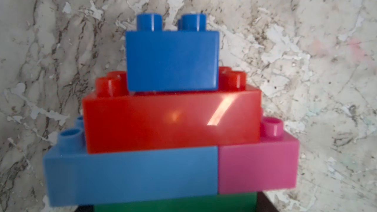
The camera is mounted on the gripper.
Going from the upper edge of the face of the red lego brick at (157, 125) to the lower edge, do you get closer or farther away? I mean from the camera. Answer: Farther away
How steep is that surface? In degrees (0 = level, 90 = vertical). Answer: 5 degrees
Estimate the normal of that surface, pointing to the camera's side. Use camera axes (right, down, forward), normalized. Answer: x=0.13, y=0.23, z=-0.96
